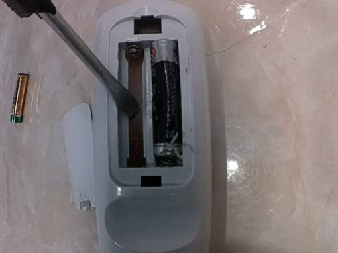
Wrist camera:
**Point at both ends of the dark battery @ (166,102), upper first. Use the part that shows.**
(162,39) and (170,166)

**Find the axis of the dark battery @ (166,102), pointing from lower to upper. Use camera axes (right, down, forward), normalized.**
(-0.05, -0.99, 0.11)

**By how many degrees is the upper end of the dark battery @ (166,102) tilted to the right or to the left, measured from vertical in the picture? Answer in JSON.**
{"direction": "left", "degrees": 3}

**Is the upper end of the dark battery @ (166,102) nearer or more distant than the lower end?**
More distant.

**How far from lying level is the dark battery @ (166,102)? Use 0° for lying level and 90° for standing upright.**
1 degree.

